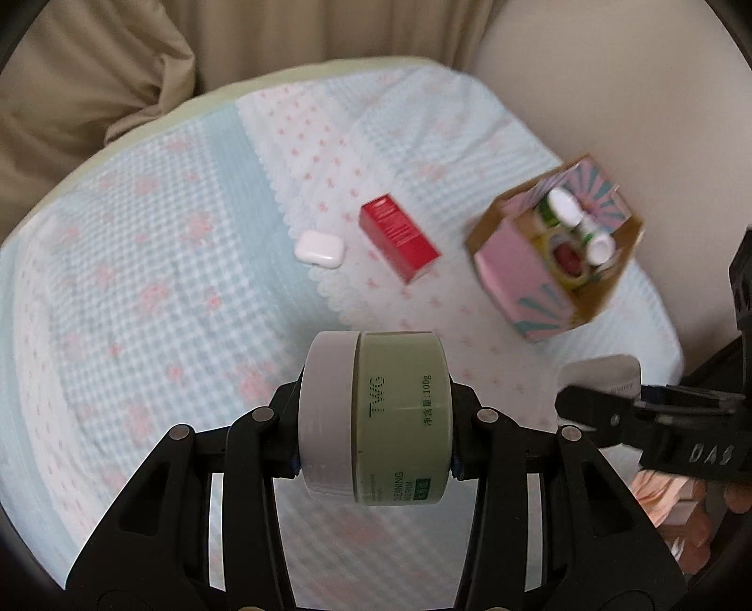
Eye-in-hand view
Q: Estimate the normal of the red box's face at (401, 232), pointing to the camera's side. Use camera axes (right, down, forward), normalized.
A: x=0.12, y=-0.31, z=-0.94
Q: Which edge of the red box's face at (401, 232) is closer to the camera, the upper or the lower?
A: The lower edge.
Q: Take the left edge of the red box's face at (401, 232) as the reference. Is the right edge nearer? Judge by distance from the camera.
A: No.
